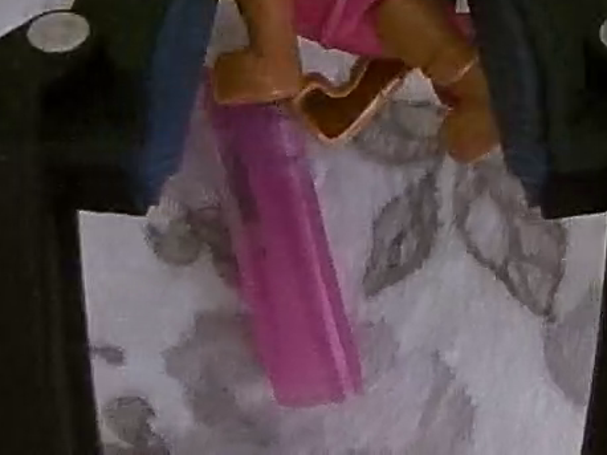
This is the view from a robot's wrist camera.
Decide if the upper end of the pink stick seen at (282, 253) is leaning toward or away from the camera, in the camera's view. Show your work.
Ends: upper (249, 97); lower (319, 405)
Axis, lower to upper (right, down, forward): [-0.19, -0.97, -0.15]
Result: toward
